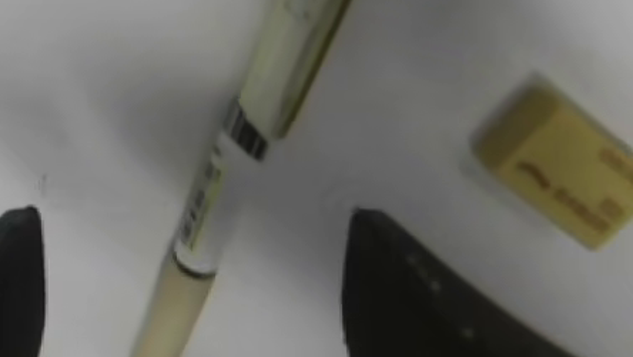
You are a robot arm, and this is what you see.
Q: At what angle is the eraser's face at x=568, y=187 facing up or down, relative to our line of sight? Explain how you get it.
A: Normal (right, down, forward): [0.06, 0.54, -0.84]
Result: 35 deg down.
